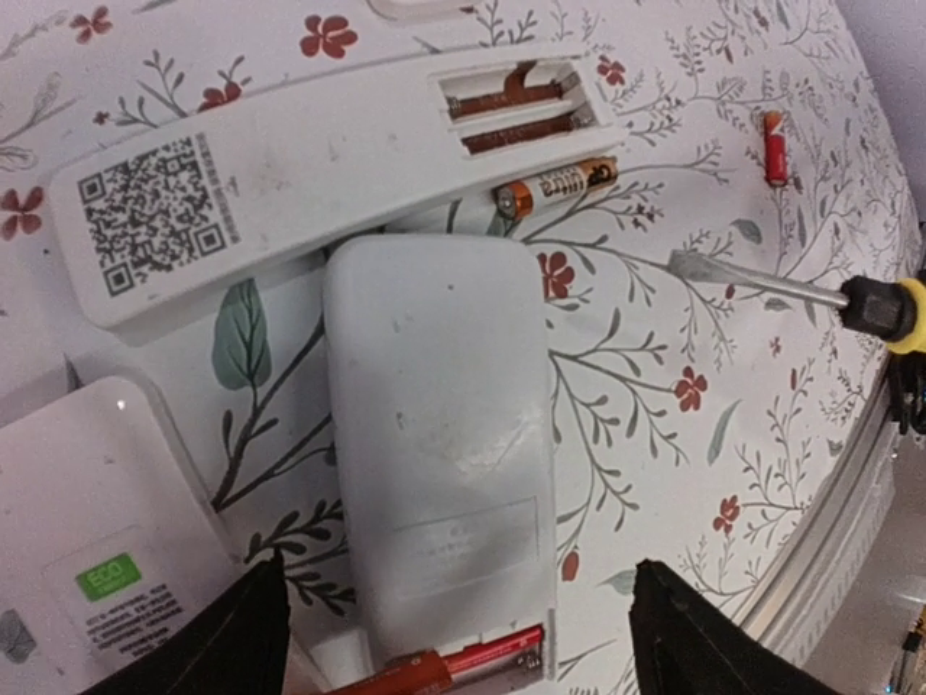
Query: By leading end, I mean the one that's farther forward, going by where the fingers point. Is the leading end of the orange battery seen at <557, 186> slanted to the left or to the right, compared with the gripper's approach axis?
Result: To the right
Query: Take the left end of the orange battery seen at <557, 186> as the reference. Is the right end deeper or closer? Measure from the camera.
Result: Deeper
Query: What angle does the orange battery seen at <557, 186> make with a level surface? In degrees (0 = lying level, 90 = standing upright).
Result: 1°
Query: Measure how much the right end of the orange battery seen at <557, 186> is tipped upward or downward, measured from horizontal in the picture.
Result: Upward by 18°
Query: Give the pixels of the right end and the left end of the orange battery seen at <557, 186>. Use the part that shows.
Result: <618, 167> and <497, 207>
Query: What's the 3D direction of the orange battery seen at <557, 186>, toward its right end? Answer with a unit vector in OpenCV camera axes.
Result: x=0.83, y=-0.41, z=0.37
